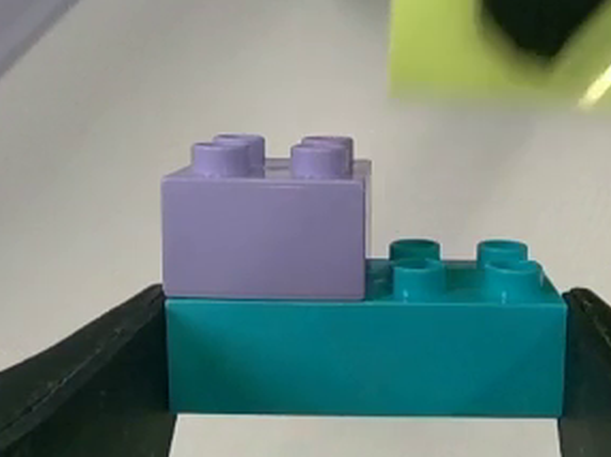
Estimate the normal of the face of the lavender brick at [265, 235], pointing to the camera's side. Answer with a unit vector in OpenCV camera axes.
x=-0.12, y=0.21, z=-0.97
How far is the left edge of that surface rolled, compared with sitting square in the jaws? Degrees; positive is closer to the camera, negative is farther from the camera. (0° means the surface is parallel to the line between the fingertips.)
-1
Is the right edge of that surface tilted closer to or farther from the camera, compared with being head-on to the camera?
Closer
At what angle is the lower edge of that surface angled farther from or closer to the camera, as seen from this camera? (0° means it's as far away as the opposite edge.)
13 degrees farther
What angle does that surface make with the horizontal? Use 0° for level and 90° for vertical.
47 degrees
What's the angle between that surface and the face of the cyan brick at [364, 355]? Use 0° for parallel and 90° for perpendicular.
1 degree
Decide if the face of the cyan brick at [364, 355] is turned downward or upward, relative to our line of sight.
Down
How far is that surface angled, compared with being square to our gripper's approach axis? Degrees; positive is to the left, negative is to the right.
1
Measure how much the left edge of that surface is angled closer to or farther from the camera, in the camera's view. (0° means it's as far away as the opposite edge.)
3 degrees farther
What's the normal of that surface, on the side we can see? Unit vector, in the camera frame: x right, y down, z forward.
x=-0.11, y=0.21, z=-0.97
